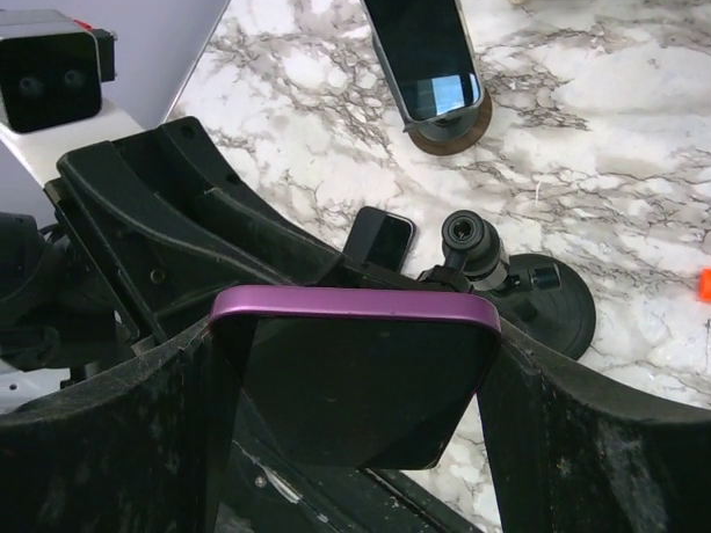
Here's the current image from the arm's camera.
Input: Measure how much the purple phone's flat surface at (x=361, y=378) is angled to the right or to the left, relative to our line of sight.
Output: Left by 6 deg.
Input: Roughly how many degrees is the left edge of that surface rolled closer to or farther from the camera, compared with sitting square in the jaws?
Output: Farther by 2 deg.
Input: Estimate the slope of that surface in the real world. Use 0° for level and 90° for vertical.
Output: 63 deg.
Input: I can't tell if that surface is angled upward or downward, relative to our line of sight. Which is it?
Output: Down.
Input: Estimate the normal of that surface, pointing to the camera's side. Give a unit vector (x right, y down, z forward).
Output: [-0.06, 0.77, -0.64]
